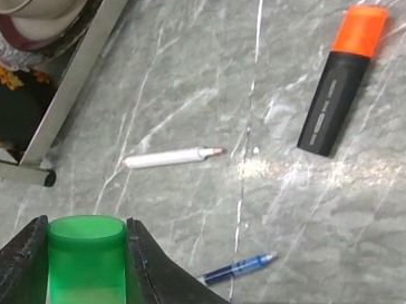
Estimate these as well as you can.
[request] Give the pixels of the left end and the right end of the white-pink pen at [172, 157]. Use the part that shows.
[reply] [123, 164] and [223, 151]
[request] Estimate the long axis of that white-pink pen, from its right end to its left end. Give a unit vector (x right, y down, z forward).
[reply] x=-0.85, y=0.11, z=0.52
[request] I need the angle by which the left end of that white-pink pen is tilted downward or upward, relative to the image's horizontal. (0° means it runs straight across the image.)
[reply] down by 7°
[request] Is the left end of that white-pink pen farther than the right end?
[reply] yes
